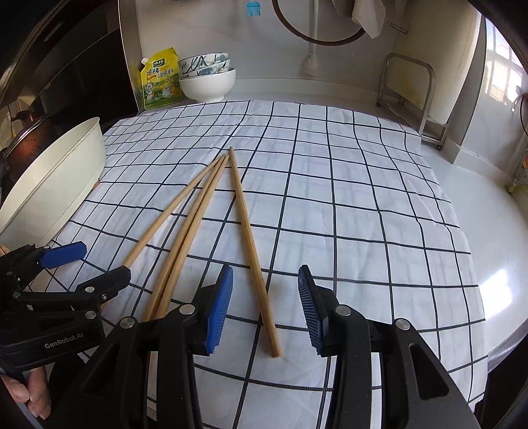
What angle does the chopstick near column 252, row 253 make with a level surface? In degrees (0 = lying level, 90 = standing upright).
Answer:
0°
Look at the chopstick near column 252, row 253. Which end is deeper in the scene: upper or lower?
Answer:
the upper end
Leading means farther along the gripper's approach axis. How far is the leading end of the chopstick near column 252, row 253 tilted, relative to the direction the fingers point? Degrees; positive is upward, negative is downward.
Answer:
36
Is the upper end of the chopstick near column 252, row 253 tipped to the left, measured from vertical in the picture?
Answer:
yes
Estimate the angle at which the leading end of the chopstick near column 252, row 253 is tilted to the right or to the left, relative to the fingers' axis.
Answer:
16° to the left
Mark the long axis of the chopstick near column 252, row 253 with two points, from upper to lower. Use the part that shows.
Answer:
column 230, row 147 and column 277, row 357
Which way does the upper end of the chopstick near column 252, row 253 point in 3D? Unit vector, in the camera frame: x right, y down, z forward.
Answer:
x=-0.22, y=-0.73, z=0.65
